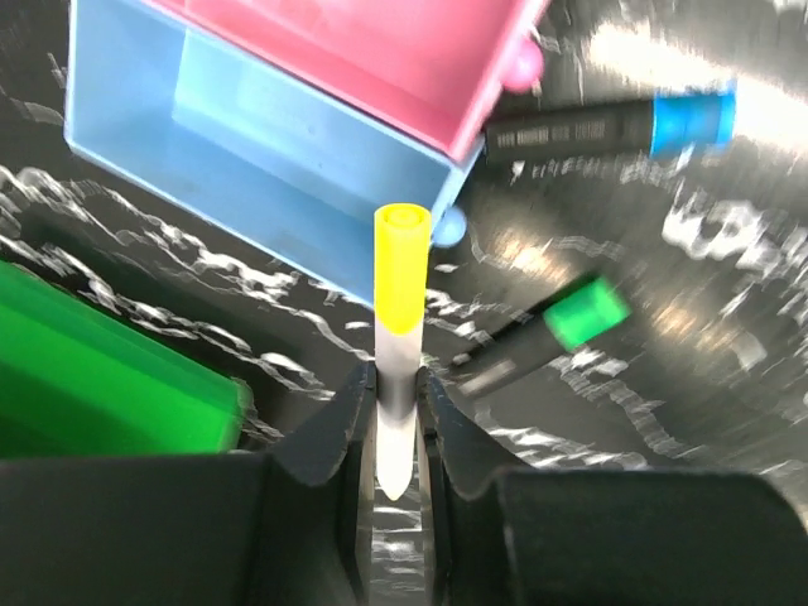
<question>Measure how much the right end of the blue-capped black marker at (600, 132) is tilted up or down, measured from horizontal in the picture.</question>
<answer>Up by 6 degrees.</answer>
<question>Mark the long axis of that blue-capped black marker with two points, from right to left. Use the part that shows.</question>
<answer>(735, 117) and (485, 144)</answer>
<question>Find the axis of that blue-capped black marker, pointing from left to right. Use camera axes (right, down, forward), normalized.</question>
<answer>x=0.95, y=-0.02, z=-0.32</answer>
